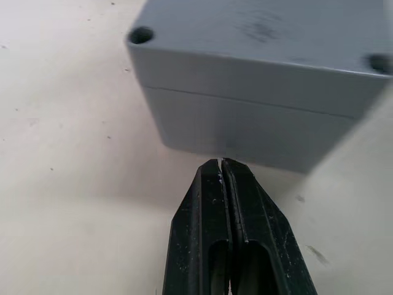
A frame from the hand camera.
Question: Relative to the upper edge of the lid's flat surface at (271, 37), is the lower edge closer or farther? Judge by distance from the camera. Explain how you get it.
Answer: Normal (right, down, forward): x=-0.04, y=-0.48, z=-0.88
Result: Closer.

